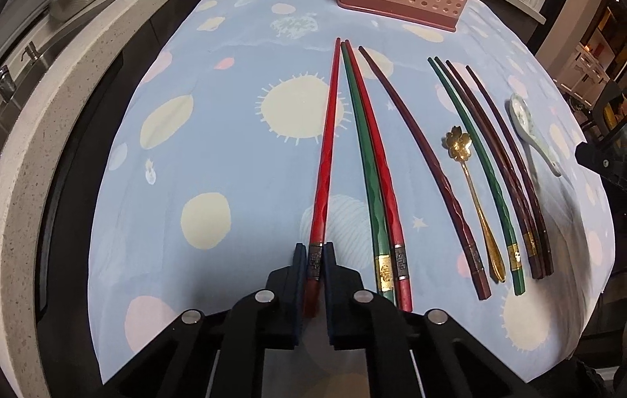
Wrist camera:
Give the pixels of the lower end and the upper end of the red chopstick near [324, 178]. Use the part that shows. [307, 317] and [338, 38]
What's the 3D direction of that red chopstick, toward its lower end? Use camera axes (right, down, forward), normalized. [-0.12, 0.92, -0.38]
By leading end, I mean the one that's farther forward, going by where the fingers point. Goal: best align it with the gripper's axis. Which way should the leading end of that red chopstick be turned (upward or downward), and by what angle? turn it 50° downward
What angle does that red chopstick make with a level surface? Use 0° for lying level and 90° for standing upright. 1°
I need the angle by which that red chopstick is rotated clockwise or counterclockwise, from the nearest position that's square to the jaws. 9° clockwise
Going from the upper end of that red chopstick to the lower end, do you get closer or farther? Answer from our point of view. closer
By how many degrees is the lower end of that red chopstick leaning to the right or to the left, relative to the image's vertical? 6° to the left
